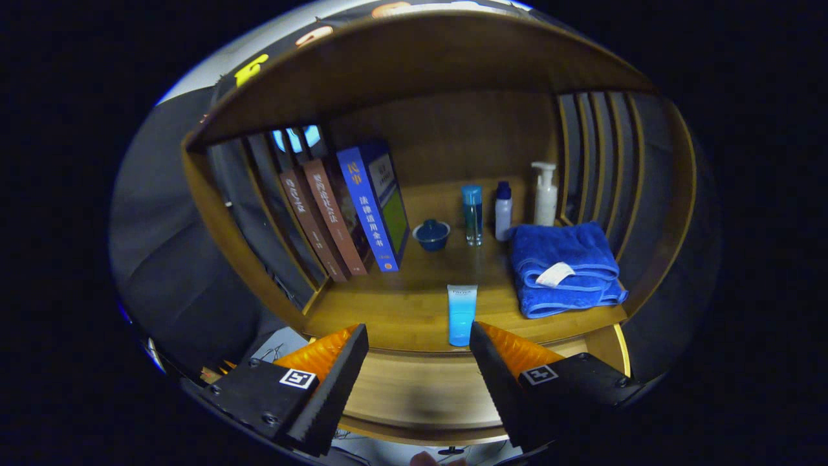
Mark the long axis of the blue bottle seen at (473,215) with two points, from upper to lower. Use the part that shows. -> (471,185) and (474,245)
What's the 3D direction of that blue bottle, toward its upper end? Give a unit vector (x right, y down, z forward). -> (-0.20, -0.80, -0.57)
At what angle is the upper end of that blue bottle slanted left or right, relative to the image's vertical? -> 3° left
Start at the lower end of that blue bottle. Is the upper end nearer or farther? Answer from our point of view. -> nearer
